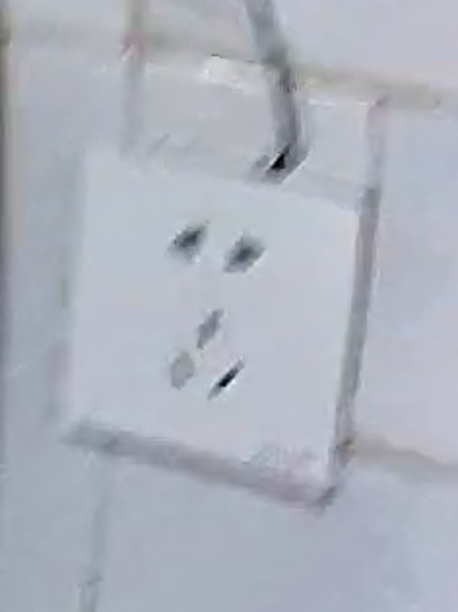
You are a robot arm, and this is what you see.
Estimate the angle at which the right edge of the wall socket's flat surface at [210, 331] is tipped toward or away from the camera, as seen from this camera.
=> toward the camera by 8 deg
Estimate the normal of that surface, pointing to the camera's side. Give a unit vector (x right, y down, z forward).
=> (-0.13, -0.02, -0.99)
